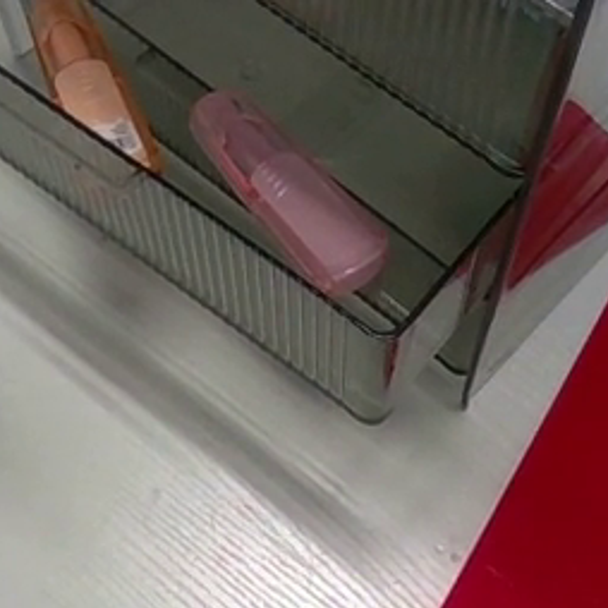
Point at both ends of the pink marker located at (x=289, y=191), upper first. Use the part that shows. (x=202, y=95) and (x=370, y=280)
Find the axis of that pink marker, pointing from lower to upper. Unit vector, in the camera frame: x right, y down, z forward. x=-0.58, y=-0.65, z=0.48
